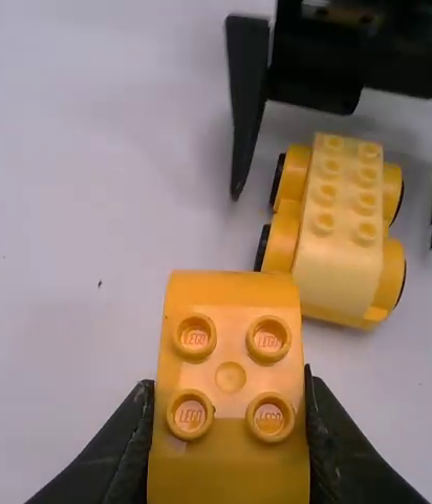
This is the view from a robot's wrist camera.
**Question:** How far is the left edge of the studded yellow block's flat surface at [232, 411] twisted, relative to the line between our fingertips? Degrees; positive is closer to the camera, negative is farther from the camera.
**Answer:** -3

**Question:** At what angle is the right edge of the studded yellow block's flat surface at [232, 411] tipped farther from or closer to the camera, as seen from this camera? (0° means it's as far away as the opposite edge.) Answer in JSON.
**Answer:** {"direction": "closer", "degrees": 1}

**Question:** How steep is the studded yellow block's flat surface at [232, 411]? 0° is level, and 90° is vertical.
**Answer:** 10°

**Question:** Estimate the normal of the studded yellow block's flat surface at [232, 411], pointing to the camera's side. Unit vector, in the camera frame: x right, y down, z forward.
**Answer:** [-0.06, -0.47, -0.88]

